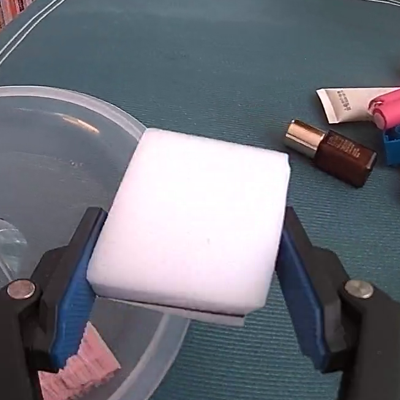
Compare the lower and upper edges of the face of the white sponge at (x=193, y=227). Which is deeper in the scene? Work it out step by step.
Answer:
Normal (right, down, forward): [0.06, -0.46, -0.89]
Result: Upper.
